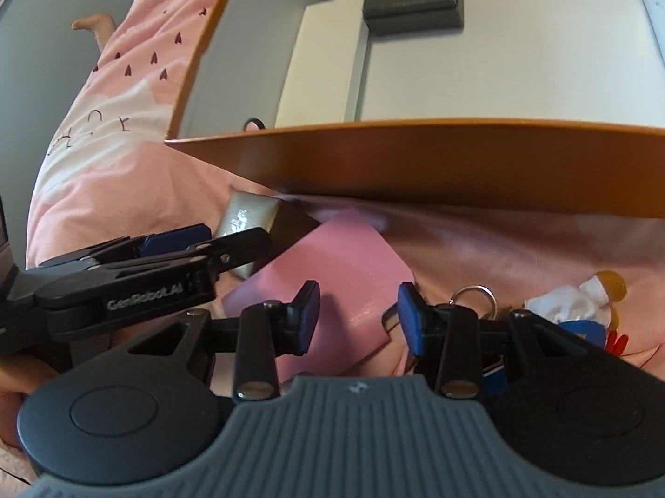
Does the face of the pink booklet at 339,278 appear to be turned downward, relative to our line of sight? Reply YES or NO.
NO

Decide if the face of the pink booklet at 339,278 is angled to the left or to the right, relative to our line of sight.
Left

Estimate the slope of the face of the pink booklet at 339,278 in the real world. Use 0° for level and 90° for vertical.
19°

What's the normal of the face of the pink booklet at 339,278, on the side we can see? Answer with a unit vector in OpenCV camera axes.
[-0.43, -0.41, -0.81]

